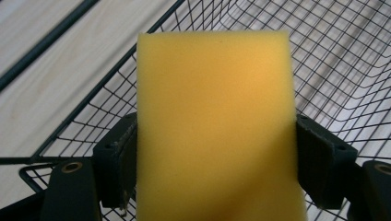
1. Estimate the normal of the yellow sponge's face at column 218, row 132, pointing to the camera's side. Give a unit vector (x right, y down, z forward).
[0.03, -0.07, -1.00]
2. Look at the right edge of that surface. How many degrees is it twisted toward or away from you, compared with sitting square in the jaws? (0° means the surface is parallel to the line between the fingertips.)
2° away
